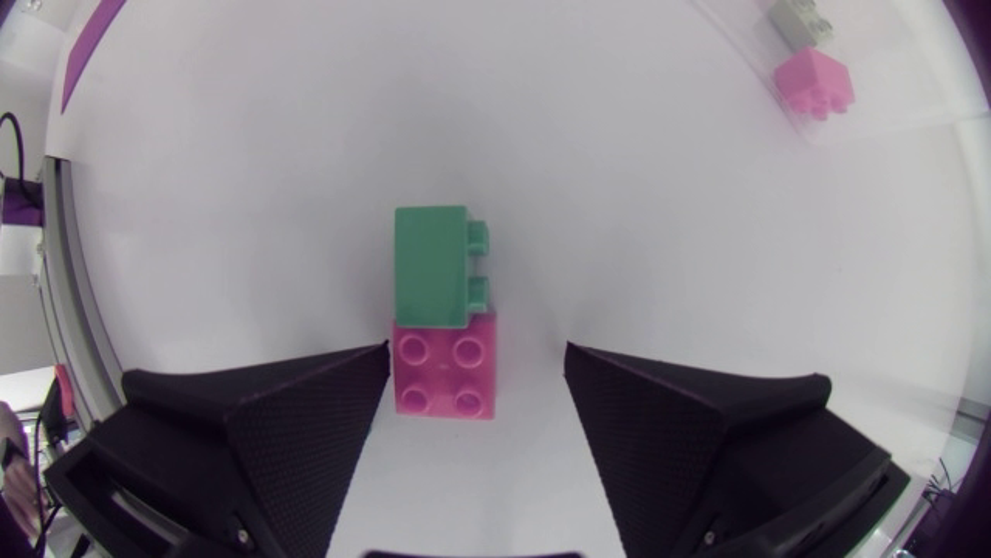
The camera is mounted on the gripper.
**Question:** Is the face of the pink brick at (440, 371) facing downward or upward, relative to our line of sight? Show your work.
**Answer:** Normal (right, down, forward): x=0.02, y=0.10, z=-0.99
Result: Downward

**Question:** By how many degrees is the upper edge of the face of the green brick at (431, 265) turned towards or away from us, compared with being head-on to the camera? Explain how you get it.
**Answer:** Normal (right, down, forward): x=-0.01, y=0.05, z=-1.00
Result: Towards us by 1 degree

